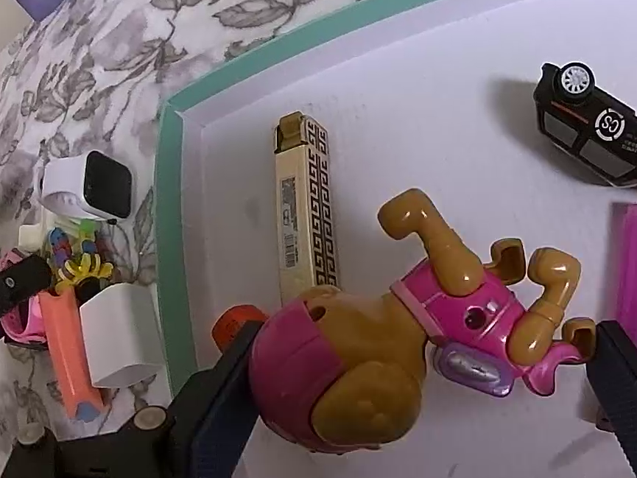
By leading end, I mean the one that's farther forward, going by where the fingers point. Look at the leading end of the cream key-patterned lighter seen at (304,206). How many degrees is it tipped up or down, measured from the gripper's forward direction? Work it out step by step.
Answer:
Ends: upper (303,111); lower (309,301)
Axis, lower to upper (right, down, forward): x=-0.05, y=-0.95, z=0.32
Fingers: x=0.23, y=-0.33, z=0.92
Result: Up by 53 degrees
